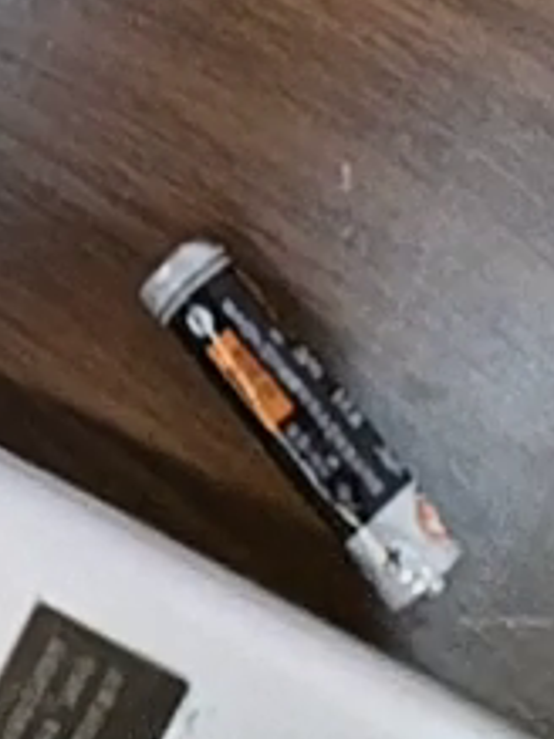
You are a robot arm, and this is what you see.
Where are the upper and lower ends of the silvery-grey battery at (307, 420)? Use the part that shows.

(169, 255) and (436, 592)

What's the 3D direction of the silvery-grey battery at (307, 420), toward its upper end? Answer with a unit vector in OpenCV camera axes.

x=-0.65, y=-0.76, z=0.02

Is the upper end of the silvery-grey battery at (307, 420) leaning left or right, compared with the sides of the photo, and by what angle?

Left by 38 deg

